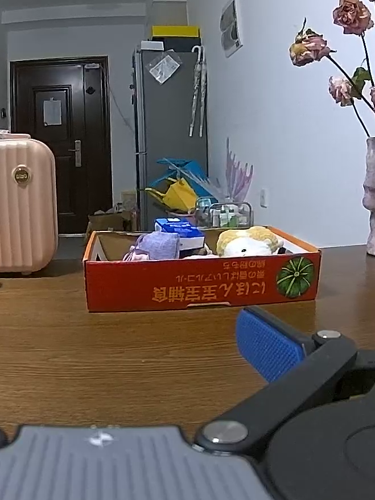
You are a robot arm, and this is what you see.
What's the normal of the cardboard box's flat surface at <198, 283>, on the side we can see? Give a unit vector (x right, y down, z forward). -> x=0.16, y=0.26, z=-0.95
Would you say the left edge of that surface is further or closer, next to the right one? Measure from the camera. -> Closer
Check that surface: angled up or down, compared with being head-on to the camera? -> Down
